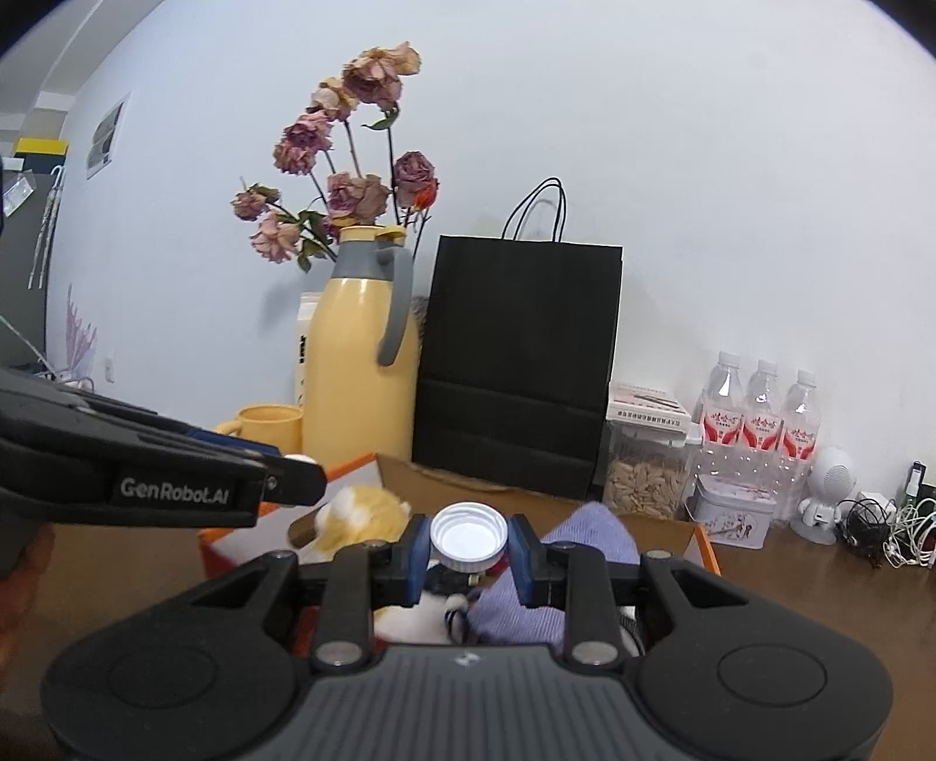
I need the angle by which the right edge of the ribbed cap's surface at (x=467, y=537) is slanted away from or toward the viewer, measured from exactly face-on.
toward the viewer by 3 degrees
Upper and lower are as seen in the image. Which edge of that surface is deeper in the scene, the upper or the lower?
the upper edge
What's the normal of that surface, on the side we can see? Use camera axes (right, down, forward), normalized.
(-0.04, -0.78, -0.63)
